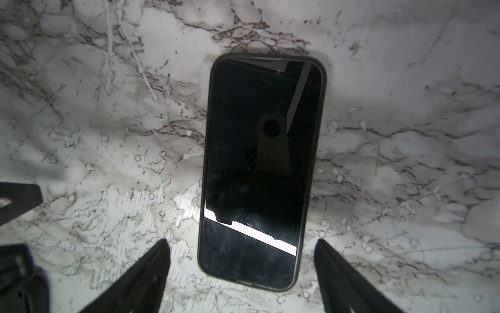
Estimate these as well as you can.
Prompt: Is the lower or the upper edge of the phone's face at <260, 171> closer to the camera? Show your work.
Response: Normal (right, down, forward): [-0.10, 0.13, -0.99]
Result: upper

